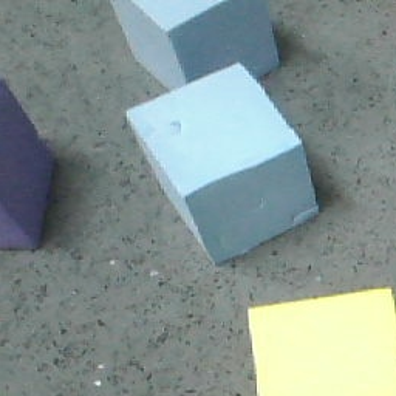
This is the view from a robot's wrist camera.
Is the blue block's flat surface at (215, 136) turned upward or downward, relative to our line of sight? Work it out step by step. Normal (right, down, forward): [-0.23, -0.59, -0.77]
Result: Up
